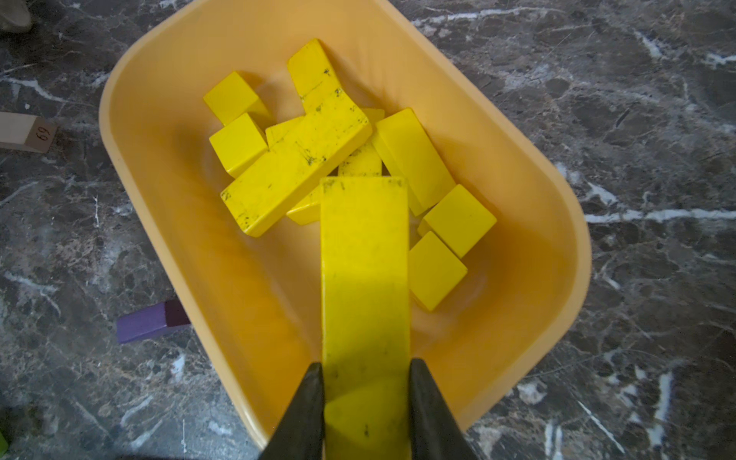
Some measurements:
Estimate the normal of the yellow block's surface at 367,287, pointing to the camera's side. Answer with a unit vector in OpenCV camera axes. [0.06, 0.02, -1.00]
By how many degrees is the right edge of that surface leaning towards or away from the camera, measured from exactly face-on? 3 degrees away
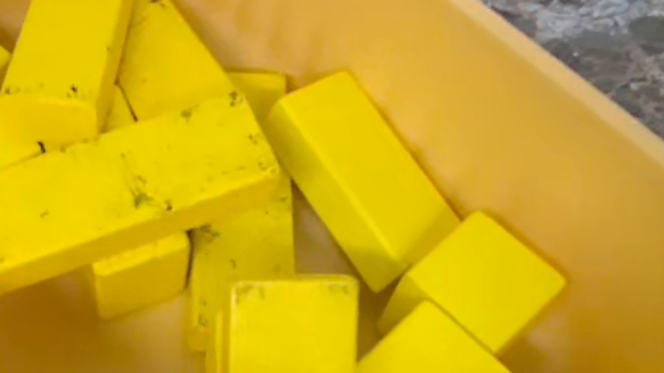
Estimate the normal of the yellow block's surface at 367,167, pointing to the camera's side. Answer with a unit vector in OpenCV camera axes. [0.45, -0.52, -0.72]
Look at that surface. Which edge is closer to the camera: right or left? left
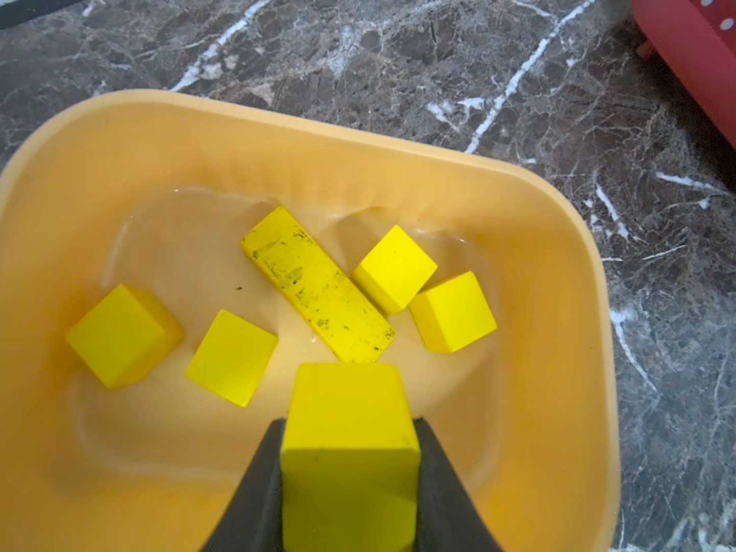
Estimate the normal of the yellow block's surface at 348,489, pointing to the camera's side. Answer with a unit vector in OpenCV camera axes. [0.10, 0.25, -0.96]
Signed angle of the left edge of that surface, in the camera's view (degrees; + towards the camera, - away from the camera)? 4
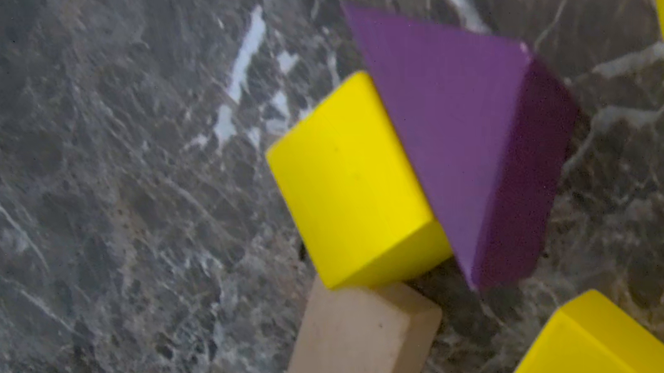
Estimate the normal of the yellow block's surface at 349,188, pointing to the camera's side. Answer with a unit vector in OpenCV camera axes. [-0.71, -0.06, -0.70]
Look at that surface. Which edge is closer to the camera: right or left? right
